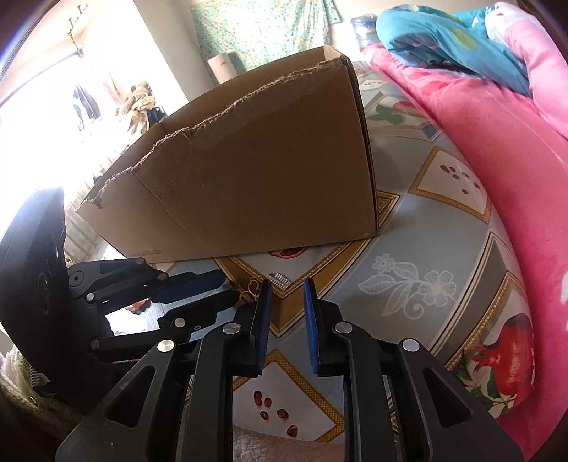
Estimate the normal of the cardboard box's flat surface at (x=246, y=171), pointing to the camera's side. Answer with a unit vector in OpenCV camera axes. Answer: x=-0.11, y=0.78, z=-0.61
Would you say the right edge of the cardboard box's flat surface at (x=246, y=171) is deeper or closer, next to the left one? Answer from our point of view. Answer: Closer.
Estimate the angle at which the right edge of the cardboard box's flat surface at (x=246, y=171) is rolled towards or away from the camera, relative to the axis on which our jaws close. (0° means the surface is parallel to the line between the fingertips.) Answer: 5° towards the camera.
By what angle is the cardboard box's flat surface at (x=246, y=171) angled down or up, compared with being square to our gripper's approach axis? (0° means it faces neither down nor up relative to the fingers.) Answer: 38° down.
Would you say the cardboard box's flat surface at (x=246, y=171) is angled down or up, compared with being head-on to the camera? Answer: Down.
